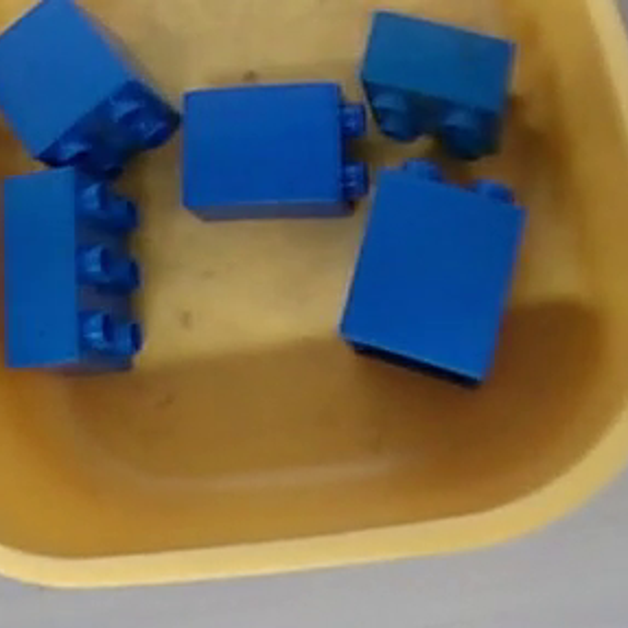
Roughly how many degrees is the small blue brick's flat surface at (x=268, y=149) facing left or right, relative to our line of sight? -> Left by 13 degrees.
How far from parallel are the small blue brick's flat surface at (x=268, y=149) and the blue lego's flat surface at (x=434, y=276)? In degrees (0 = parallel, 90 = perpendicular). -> 8 degrees.
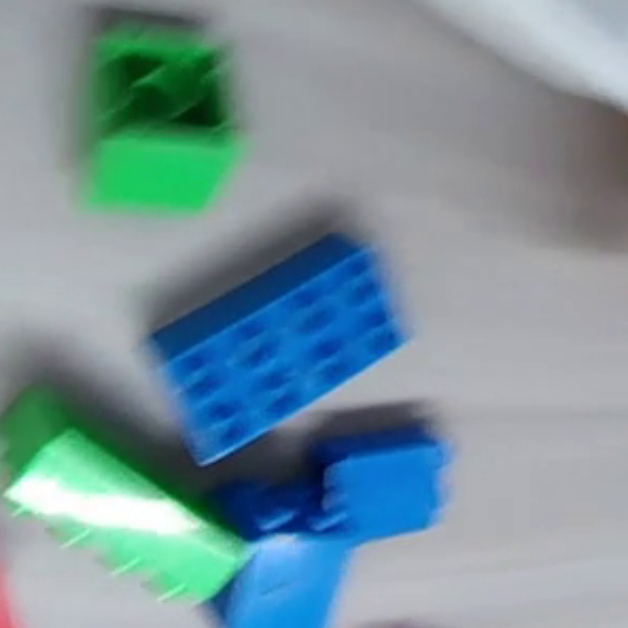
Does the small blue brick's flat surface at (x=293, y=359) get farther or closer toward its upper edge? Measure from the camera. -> Closer.
